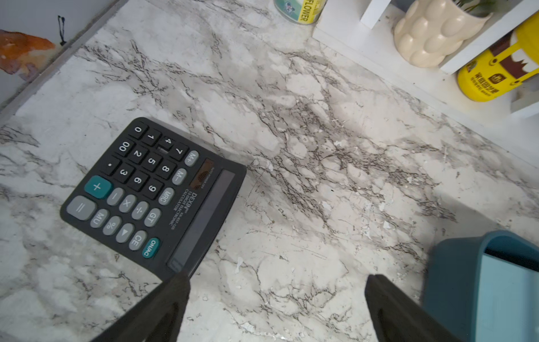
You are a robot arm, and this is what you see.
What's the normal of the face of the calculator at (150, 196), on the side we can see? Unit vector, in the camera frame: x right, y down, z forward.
x=0.04, y=-0.34, z=-0.94
